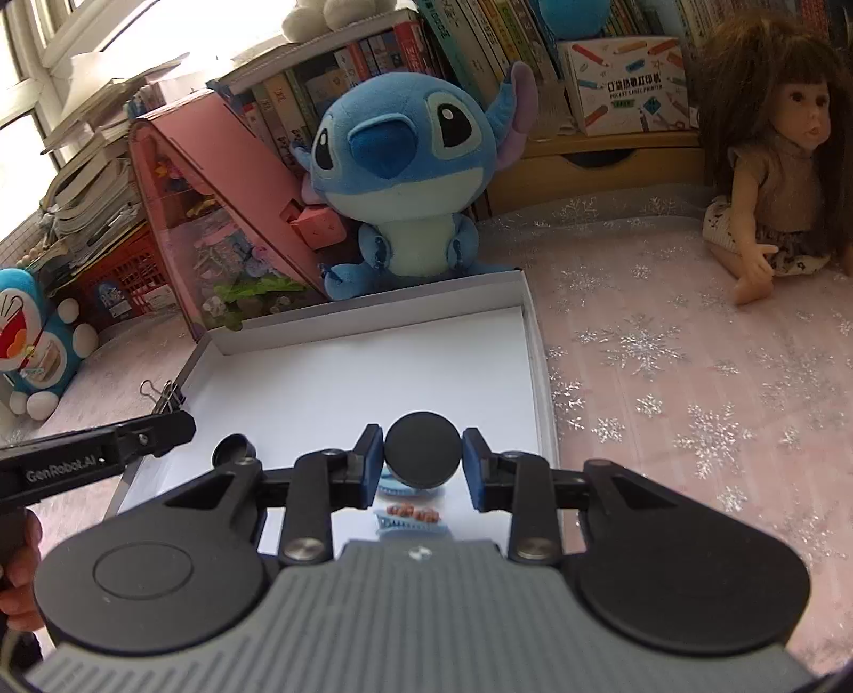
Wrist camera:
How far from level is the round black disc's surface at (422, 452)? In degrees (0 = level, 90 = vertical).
27 degrees.
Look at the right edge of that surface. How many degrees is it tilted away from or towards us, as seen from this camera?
Towards by 1 degree.
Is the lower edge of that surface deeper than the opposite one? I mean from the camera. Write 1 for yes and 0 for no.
0
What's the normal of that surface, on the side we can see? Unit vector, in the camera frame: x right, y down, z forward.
[0.00, -0.40, -0.92]
